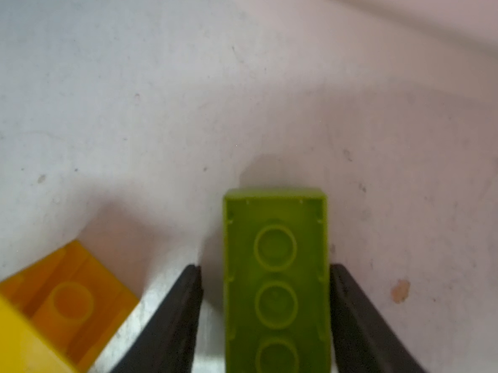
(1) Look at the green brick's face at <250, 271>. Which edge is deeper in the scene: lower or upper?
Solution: Lower
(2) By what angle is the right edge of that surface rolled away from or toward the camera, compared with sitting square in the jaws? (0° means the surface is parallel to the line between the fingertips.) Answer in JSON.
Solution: {"direction": "toward", "degrees": 2}
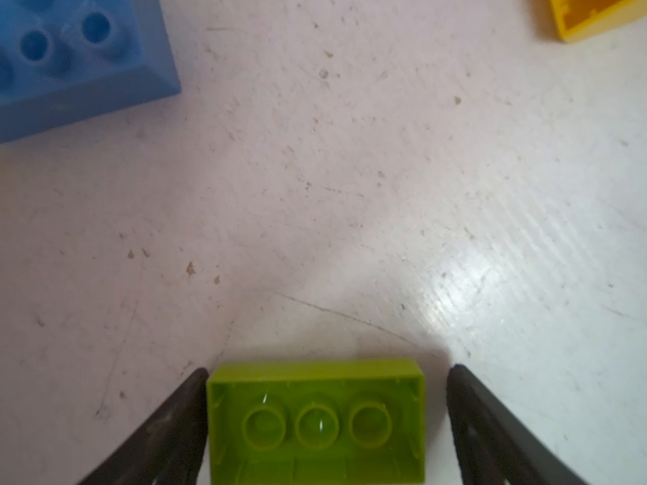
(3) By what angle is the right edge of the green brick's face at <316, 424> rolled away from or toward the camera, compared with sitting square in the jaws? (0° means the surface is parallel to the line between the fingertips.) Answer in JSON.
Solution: {"direction": "away", "degrees": 1}
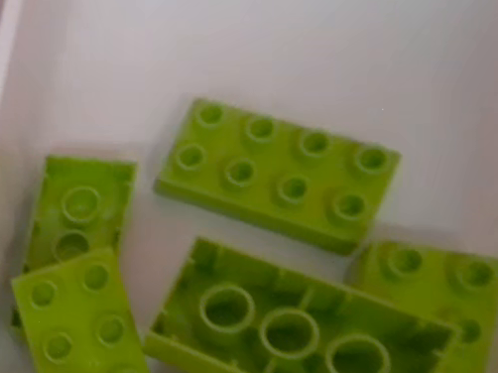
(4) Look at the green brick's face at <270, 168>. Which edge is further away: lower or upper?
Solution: Upper
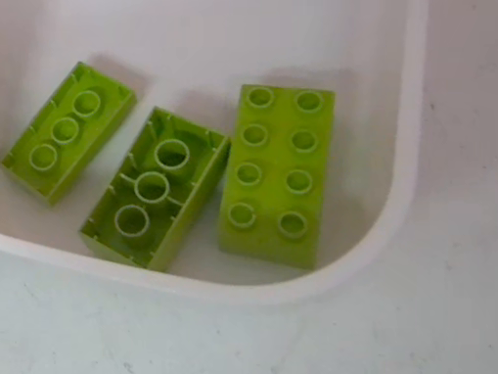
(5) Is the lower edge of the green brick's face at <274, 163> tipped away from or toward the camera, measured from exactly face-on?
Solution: Toward
